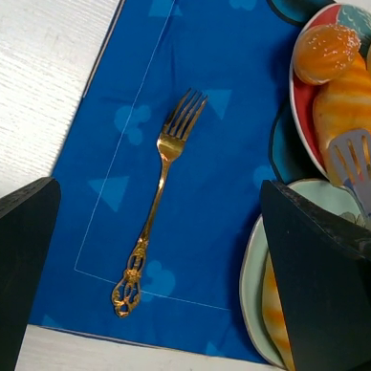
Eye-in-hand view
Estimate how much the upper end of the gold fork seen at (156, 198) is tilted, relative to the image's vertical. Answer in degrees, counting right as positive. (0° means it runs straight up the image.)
17

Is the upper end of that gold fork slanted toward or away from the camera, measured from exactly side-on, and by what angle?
1° away

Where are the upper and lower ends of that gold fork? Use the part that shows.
(190, 88) and (120, 317)

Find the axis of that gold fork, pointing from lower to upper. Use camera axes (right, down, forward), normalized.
[0.28, -0.96, 0.07]

